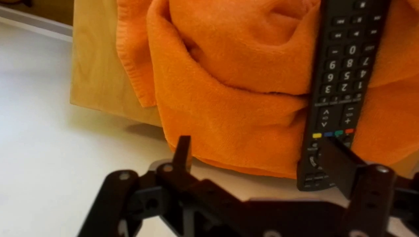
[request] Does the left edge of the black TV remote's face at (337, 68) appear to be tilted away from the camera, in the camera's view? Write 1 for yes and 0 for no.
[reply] 0
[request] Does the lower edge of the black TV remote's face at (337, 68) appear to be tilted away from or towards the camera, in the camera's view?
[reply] Away from the camera
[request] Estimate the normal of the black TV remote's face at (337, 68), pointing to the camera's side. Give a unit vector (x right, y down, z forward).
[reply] (0.09, 0.48, -0.88)
